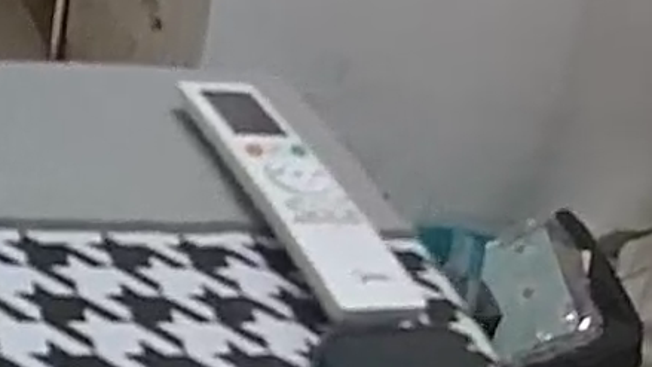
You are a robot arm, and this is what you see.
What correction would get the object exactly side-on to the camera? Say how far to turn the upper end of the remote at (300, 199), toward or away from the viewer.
Turn it 46 degrees toward the viewer
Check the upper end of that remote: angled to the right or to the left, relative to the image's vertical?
To the left
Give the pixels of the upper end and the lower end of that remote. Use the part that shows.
(194, 71) and (397, 334)
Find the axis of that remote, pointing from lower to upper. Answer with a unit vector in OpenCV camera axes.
[-0.48, -0.54, 0.70]
